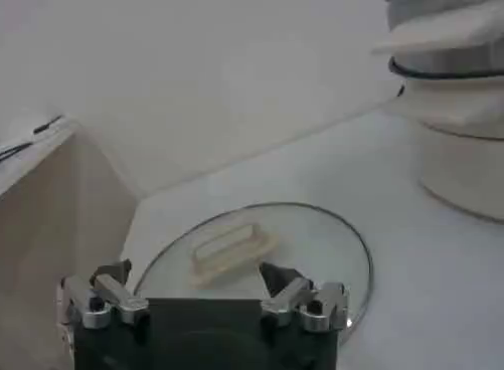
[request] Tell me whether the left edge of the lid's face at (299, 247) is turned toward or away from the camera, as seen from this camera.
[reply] away from the camera
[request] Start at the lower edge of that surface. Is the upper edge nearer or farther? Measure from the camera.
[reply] farther
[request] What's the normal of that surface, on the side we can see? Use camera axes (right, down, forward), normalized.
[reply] x=-0.28, y=-0.85, z=-0.45
